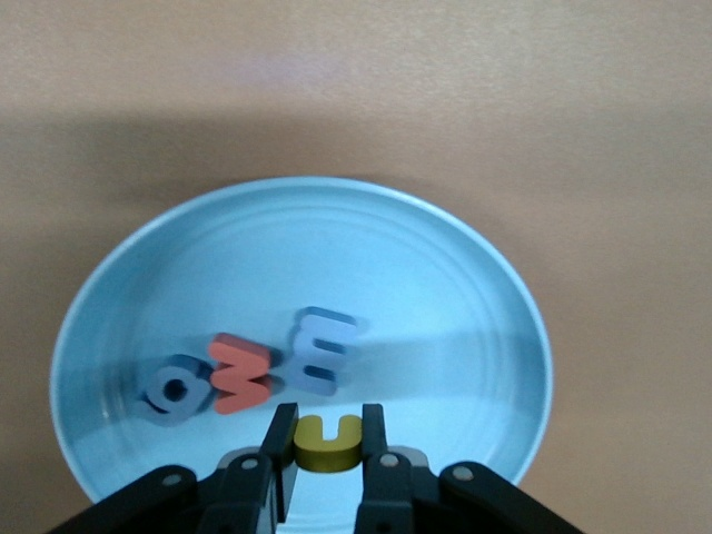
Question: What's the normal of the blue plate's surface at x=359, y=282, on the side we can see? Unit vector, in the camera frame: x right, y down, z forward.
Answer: [0.06, 0.35, -0.94]

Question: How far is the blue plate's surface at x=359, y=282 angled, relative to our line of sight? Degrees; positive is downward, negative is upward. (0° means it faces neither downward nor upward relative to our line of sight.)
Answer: 22

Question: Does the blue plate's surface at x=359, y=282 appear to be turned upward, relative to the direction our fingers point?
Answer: nope

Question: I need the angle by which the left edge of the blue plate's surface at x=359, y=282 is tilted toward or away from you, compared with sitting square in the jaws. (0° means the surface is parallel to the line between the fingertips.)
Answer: toward me by 3 degrees

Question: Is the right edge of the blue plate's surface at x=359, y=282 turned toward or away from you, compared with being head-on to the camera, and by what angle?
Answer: away from me by 4 degrees

